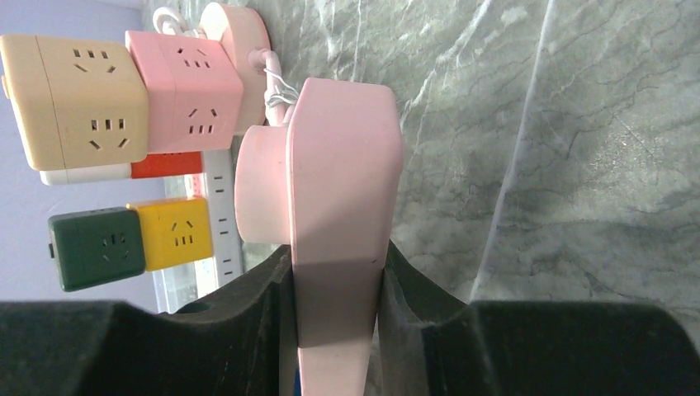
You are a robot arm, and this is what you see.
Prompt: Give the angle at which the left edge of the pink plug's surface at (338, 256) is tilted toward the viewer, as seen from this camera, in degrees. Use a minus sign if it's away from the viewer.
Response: -2

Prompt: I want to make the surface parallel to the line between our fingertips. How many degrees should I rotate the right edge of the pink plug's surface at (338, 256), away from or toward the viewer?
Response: turn it toward the viewer by 1 degree

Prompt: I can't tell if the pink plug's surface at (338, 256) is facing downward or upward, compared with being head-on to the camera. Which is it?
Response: down

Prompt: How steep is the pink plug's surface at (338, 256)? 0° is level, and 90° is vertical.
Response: 57 degrees

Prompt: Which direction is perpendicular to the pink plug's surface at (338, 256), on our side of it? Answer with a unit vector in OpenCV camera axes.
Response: (0.00, 0.58, -0.81)

